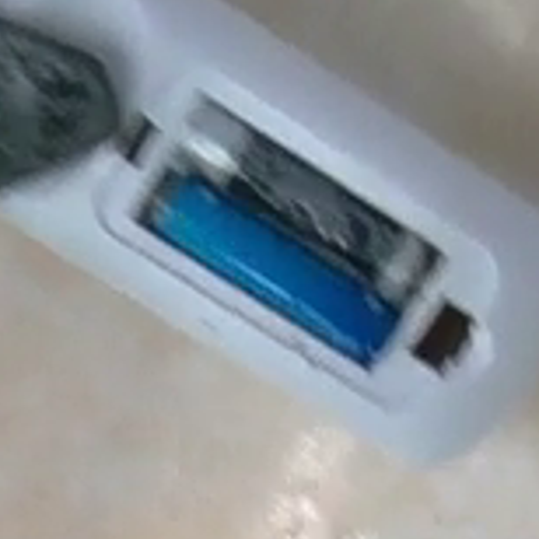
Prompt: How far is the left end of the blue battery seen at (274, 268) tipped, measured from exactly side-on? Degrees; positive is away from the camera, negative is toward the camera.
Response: -2

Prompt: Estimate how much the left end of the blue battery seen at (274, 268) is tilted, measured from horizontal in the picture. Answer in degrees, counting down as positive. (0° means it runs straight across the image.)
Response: -33

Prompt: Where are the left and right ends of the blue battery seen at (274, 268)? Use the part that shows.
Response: (158, 192) and (388, 343)

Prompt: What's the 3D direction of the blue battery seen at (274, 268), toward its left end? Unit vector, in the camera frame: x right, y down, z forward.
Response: x=-0.84, y=-0.54, z=-0.03

